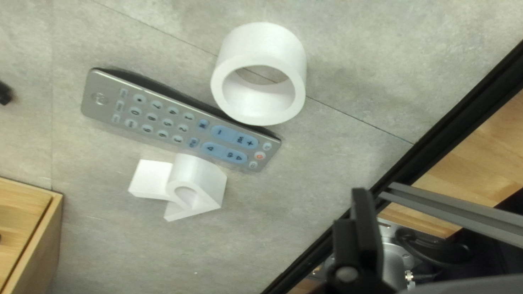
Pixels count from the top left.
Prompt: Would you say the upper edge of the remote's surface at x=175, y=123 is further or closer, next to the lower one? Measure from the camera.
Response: closer

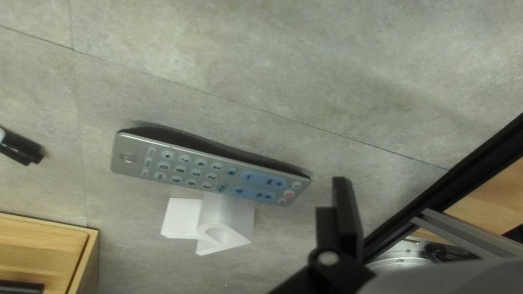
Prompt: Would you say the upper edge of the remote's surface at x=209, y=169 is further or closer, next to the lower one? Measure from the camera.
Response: closer

